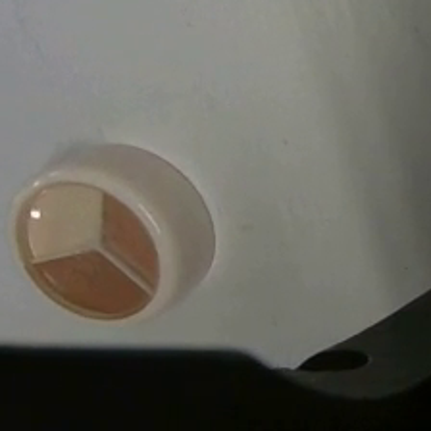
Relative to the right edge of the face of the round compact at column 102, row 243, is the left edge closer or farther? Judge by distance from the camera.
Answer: farther
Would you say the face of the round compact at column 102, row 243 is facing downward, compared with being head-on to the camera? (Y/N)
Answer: Y
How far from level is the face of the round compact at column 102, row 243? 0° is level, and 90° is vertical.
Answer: 3 deg
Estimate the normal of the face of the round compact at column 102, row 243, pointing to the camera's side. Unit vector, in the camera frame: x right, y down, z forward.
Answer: x=-0.57, y=0.39, z=-0.72
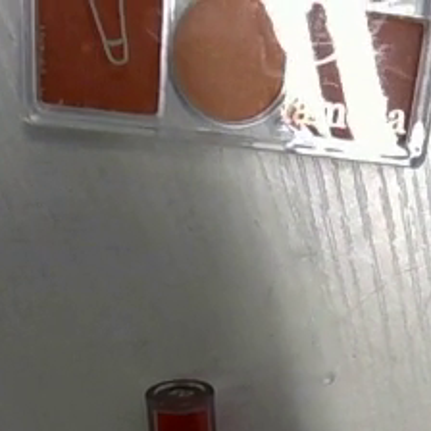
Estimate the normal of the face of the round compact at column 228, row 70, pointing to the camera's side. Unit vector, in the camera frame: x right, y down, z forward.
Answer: x=0.04, y=0.12, z=-0.99
